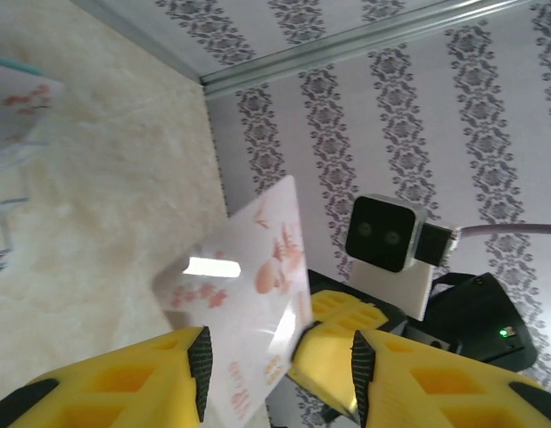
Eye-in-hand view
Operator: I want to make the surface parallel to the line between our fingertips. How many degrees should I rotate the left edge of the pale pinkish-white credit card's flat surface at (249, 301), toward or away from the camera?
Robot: Turn it away from the camera by 47 deg.
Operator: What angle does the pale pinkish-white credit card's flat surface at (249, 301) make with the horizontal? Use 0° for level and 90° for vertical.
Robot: 34 deg.
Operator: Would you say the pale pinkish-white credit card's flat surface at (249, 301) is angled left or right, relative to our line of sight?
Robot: Right.
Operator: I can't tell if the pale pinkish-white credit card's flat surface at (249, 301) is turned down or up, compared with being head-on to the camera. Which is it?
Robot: Down.
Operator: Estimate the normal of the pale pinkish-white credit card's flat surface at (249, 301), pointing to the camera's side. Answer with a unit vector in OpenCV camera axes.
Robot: (0.72, 0.15, -0.68)
